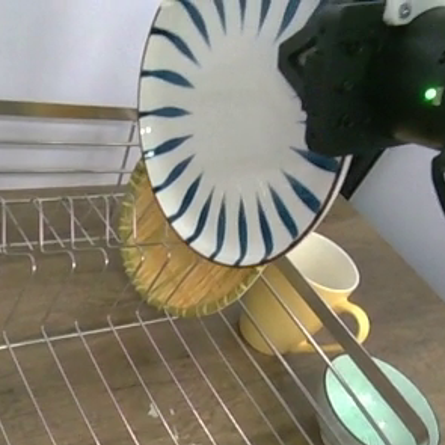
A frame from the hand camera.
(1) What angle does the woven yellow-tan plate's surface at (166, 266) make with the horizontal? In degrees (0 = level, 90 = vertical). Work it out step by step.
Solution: Normal (right, down, forward): (-0.62, -0.13, -0.78)
Up: (0.42, -0.76, -0.50)
Result: 77°
